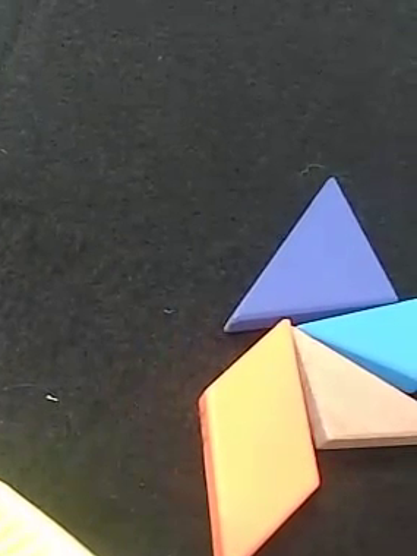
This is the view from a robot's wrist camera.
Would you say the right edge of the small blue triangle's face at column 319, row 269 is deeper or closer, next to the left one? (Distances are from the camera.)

Deeper.

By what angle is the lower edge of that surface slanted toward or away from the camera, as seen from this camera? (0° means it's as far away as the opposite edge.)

36 degrees toward.

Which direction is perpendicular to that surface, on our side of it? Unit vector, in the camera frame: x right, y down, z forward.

[0.17, -0.56, -0.81]

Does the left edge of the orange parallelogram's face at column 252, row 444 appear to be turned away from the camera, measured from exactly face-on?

No.

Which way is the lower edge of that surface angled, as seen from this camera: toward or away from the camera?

Toward.

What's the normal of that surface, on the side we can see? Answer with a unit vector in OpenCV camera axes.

[0.24, -0.56, -0.79]

